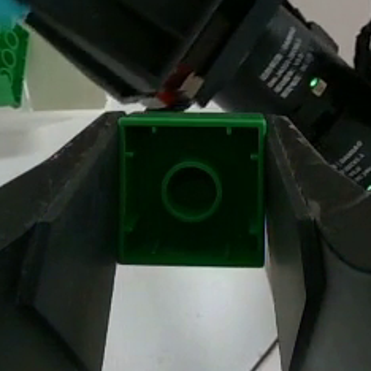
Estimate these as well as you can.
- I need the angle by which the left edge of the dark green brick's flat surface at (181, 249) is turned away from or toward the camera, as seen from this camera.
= 5 degrees away
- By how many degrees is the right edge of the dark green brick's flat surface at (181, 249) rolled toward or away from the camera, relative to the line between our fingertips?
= 1 degree toward
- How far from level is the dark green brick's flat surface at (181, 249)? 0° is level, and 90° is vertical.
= 72 degrees
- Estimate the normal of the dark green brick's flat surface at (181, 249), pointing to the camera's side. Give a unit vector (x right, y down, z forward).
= (-0.09, 0.05, -0.99)
